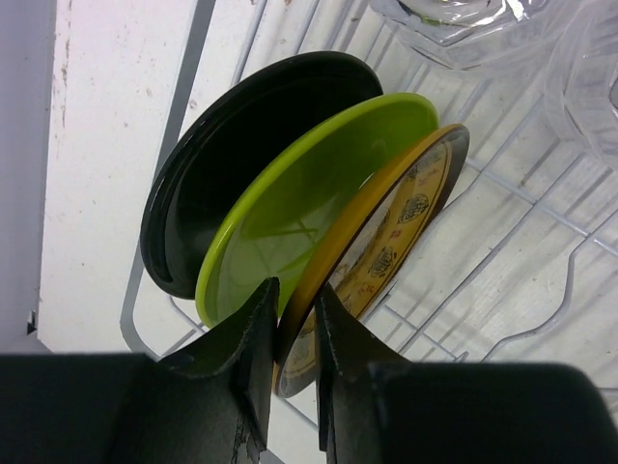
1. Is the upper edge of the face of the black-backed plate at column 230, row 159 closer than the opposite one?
yes
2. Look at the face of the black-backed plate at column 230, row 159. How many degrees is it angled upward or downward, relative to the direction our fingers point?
down by 3 degrees
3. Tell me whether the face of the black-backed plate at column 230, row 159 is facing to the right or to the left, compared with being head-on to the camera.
right
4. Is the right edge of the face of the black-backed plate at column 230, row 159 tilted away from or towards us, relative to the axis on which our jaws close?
away
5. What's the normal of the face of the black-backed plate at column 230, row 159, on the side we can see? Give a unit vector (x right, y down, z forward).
x=0.58, y=0.63, z=-0.52
